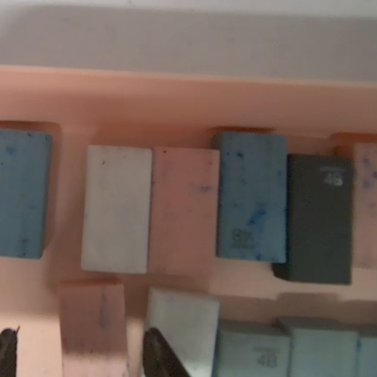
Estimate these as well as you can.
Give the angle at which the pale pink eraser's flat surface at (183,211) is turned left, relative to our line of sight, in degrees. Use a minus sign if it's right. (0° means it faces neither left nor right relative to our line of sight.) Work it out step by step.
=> Normal (right, down, forward): [0.33, 0.03, -0.95]
Result: -18
